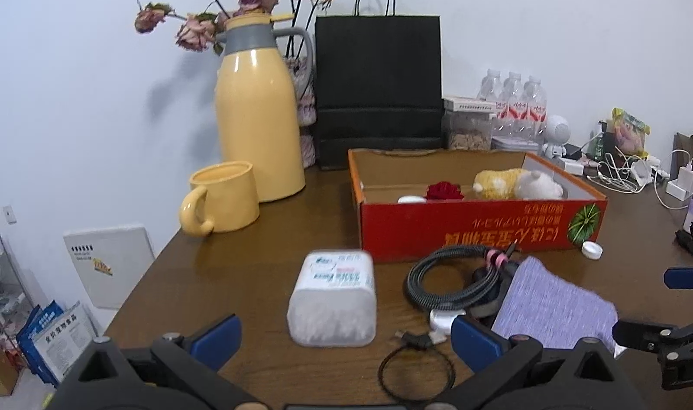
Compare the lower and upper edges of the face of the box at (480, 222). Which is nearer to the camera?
the upper edge
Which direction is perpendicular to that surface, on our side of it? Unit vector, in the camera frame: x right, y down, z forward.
x=0.04, y=0.44, z=-0.90
